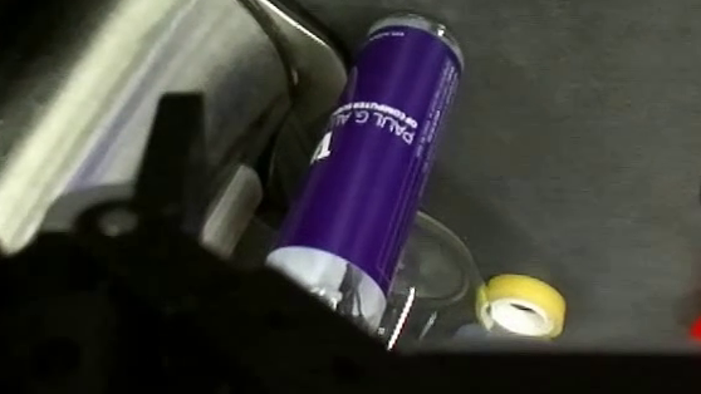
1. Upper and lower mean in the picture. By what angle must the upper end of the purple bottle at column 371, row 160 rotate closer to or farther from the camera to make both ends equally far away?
Turn it 38° closer to the camera.
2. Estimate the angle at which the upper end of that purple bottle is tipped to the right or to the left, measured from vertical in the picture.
21° to the right.
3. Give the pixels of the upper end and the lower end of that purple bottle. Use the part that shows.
column 425, row 17 and column 315, row 308
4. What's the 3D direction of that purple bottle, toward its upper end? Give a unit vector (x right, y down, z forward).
(0.30, -0.77, 0.56)
